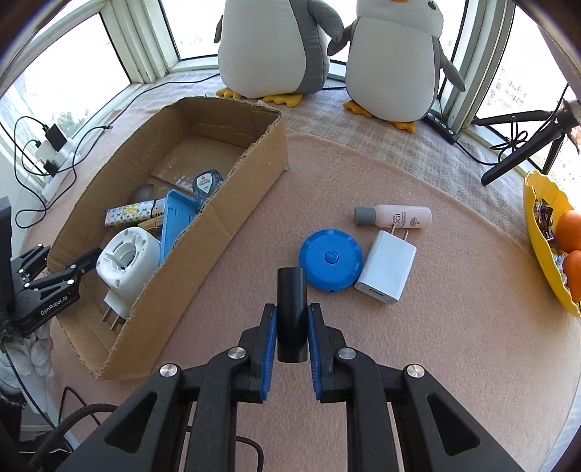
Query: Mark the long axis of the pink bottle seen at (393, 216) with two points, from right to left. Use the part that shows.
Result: (431, 218) and (354, 216)
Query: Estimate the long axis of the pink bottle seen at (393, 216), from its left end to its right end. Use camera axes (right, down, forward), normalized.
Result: [0.98, -0.01, -0.18]
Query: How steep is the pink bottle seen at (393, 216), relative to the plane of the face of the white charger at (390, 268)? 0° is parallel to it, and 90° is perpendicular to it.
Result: 6°
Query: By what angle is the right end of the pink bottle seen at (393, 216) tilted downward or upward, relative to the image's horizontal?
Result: 2° down
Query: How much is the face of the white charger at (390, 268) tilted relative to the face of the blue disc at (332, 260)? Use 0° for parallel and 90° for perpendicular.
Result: 1°
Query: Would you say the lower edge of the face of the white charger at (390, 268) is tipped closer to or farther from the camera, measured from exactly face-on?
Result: Closer
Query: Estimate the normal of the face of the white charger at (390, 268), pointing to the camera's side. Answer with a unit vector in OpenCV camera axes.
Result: [-0.07, -0.40, -0.91]
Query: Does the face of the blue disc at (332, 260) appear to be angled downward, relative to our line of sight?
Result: No
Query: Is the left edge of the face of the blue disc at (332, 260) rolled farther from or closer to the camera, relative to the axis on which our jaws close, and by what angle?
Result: 4° farther
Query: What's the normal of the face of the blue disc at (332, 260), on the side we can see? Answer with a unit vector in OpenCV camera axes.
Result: [-0.07, -0.42, -0.90]
